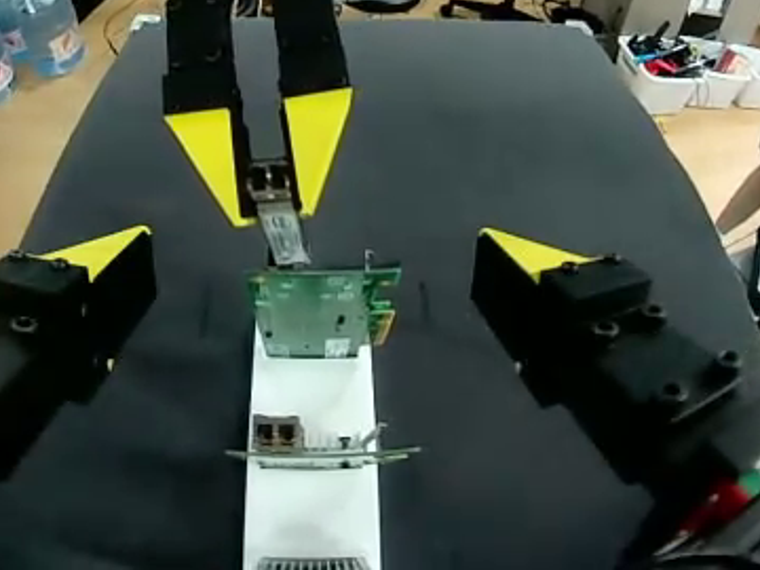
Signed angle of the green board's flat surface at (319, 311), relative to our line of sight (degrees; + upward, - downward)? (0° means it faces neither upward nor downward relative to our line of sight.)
-68

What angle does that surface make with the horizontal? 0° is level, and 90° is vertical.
90 degrees.

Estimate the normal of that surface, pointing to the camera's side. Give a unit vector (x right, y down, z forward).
[0.09, 0.90, -0.42]

